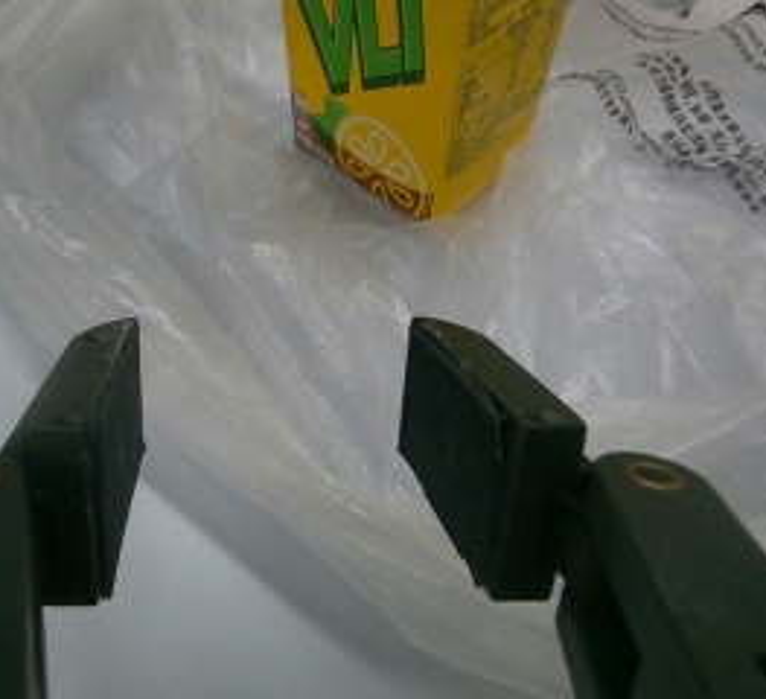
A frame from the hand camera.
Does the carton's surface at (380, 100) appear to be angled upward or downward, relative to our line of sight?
Down

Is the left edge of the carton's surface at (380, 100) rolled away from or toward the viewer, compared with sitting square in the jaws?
Away

